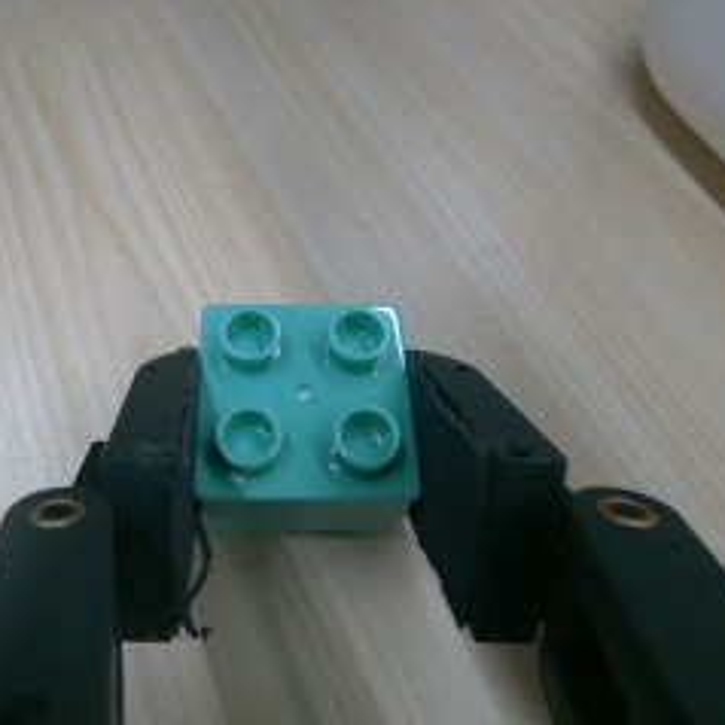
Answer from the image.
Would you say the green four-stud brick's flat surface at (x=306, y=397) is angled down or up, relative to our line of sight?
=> Up
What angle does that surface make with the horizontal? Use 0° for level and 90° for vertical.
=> 4 degrees
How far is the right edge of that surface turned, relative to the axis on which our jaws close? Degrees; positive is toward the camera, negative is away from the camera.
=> 2
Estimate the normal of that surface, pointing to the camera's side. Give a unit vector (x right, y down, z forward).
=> x=0.13, y=-0.52, z=-0.85
